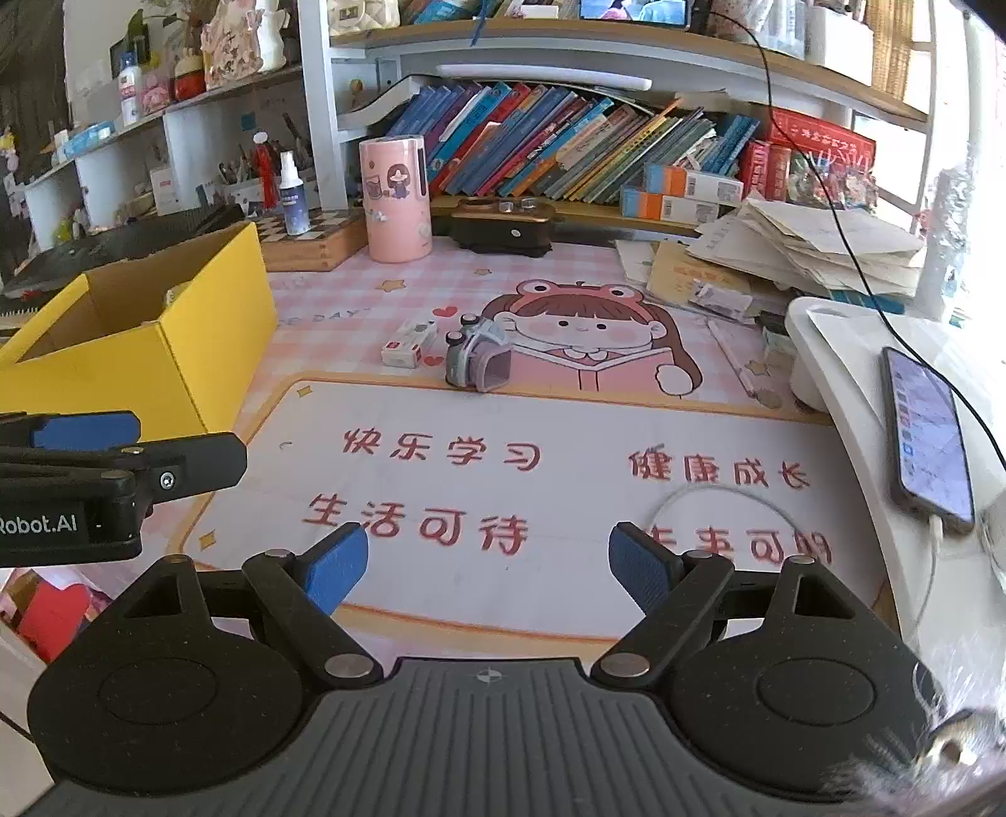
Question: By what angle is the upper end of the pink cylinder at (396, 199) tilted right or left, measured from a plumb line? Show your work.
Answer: Ends: upper (390, 136); lower (402, 263)
Axis, lower to upper (right, down, forward): (0.00, -0.78, -0.63)
Up: (0.00, -0.77, -0.63)
Result: 0°

